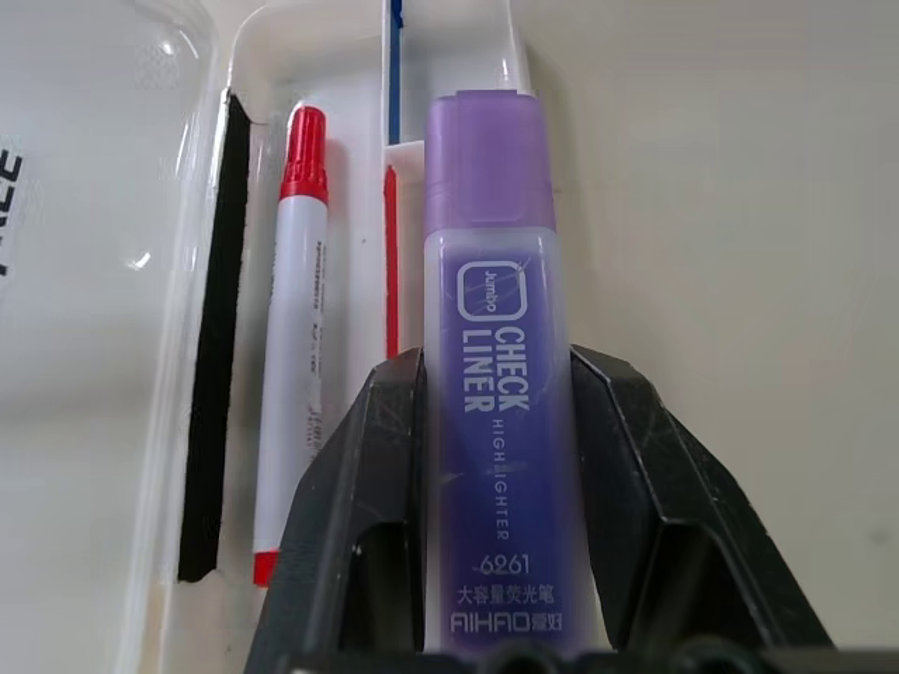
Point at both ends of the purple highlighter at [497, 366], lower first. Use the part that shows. [514, 656] and [480, 90]
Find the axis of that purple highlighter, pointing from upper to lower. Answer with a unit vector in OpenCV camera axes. (0.03, 0.94, -0.34)
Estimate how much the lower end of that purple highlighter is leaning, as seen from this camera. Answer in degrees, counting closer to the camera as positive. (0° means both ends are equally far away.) 21
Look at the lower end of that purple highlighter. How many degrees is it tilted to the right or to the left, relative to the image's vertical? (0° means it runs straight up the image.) to the right by 4 degrees
